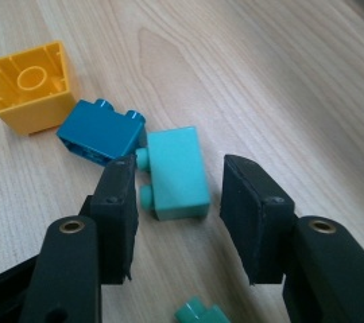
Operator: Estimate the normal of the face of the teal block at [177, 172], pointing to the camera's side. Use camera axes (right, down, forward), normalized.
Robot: x=-0.03, y=-0.38, z=-0.92
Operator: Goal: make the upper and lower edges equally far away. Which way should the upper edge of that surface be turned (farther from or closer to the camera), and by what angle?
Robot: Turn it closer to the camera by 20°.
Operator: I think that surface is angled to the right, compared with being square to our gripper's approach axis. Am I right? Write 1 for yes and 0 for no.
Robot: 0
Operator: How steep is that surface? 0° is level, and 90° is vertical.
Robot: 3°.
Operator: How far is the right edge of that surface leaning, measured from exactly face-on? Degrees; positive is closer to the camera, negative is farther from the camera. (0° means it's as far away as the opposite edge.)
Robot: 3
